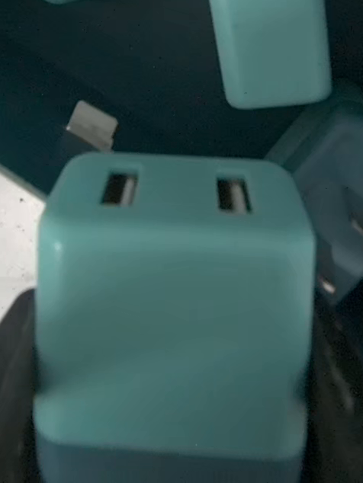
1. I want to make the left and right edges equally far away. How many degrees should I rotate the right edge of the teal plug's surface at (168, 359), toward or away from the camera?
Turn it away from the camera by 4°.
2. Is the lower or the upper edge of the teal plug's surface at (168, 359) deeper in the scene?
Lower.
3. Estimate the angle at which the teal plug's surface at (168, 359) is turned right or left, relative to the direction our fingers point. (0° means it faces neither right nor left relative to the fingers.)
Left by 3°.
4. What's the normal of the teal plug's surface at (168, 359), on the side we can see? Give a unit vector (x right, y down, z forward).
[-0.04, 0.37, -0.93]
